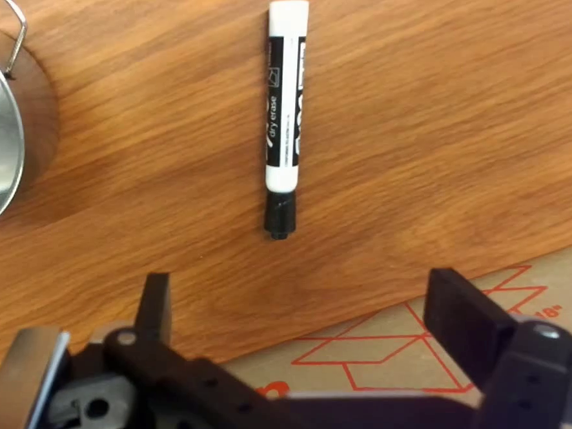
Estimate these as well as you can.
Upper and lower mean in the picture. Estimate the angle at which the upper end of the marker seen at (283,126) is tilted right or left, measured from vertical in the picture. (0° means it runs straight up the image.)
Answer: 2 deg right
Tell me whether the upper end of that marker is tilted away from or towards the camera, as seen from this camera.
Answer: towards
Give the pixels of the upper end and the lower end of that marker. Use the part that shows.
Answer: (288,0) and (280,239)
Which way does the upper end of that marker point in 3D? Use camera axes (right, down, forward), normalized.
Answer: (0.03, -0.95, -0.31)
